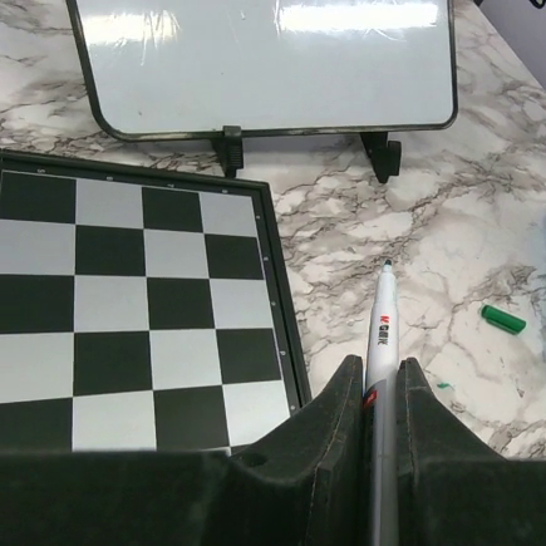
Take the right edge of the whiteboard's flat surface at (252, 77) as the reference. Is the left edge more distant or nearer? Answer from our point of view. nearer
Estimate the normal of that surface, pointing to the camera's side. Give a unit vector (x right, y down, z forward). [0.44, 0.15, -0.88]
